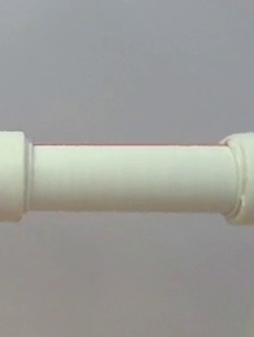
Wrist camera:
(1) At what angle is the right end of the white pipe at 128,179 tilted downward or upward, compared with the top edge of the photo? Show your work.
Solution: Ends: right 239,183; left 29,175
Result: downward by 2 deg
